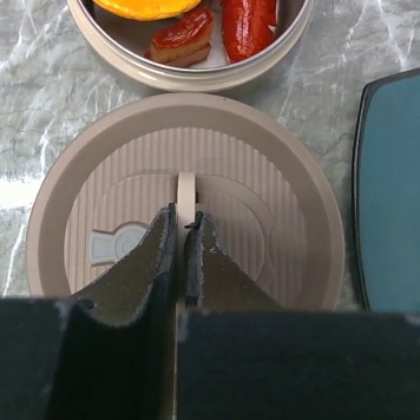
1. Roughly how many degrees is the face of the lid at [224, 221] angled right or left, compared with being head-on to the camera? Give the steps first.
Normal (right, down, forward): x=0.13, y=-0.05, z=-0.99
Result: 10 deg right
